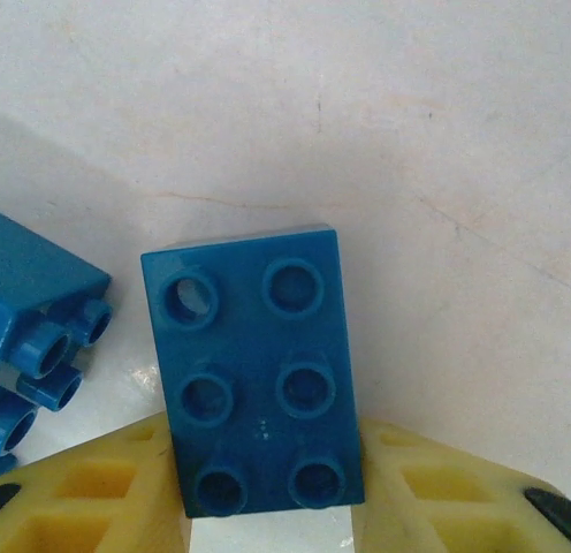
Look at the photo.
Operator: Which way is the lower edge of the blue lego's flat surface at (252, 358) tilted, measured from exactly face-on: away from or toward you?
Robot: Away.
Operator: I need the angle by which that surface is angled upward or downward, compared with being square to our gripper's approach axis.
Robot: 20° up.
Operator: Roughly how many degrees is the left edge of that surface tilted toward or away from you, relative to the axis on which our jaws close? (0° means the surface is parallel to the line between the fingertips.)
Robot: 3° away.
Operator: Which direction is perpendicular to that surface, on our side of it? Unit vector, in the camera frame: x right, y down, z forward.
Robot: [-0.01, 0.11, -0.99]
